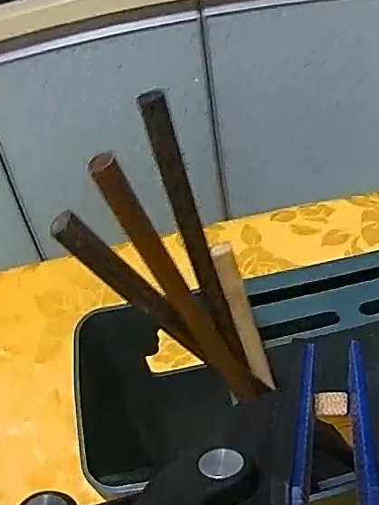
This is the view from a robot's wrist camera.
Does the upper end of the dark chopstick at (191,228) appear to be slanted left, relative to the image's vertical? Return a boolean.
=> True
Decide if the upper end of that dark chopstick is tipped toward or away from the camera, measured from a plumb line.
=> Away
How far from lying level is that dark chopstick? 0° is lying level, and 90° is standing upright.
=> 78°
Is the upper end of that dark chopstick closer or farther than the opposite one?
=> Closer
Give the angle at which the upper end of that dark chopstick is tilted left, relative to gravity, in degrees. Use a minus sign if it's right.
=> 6
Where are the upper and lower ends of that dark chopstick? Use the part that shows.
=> (149,91) and (238,364)
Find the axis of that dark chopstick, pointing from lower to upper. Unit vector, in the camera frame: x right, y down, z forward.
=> (-0.27, -0.80, -0.54)
